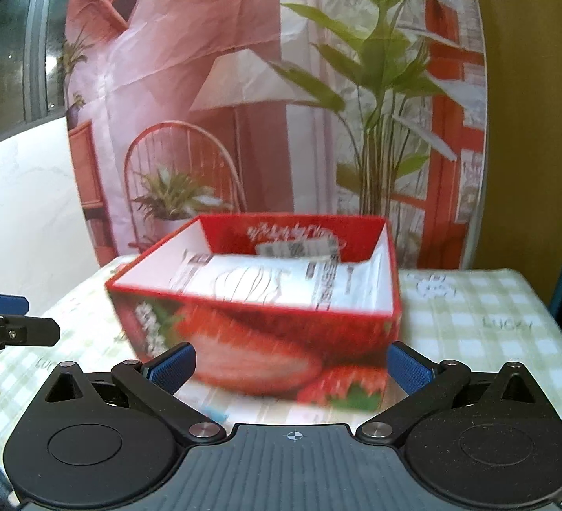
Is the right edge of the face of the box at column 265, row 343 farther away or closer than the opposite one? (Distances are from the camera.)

Closer

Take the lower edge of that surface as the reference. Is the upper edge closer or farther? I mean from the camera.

Closer

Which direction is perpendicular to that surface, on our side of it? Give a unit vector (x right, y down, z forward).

(-0.26, 0.44, -0.86)

